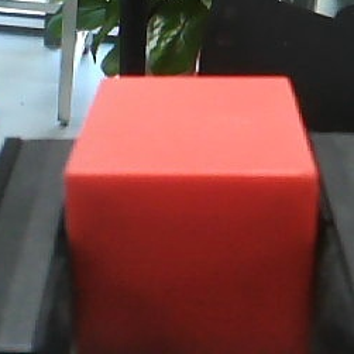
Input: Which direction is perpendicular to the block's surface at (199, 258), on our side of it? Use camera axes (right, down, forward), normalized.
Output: x=0.00, y=0.56, z=-0.83
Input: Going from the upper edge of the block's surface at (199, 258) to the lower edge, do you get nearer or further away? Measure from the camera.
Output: further away
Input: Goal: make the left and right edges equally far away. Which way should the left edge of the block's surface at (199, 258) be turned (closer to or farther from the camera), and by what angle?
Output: turn it farther from the camera by 2°
